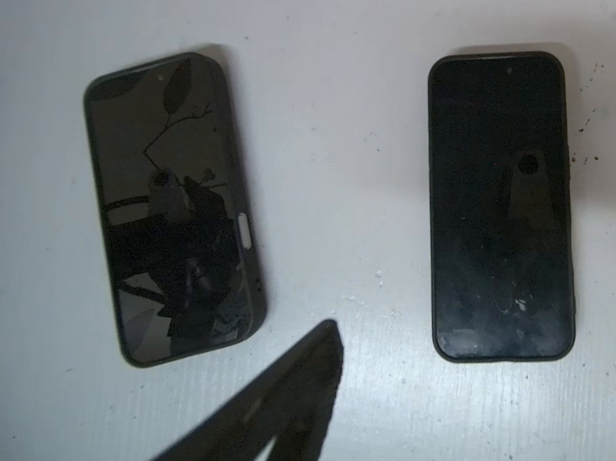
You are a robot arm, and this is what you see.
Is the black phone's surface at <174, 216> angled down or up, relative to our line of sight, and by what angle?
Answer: Down by 4°.
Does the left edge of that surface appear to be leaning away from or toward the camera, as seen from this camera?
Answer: Away.
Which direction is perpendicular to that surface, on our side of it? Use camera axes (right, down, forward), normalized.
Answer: x=-0.53, y=0.11, z=-0.84
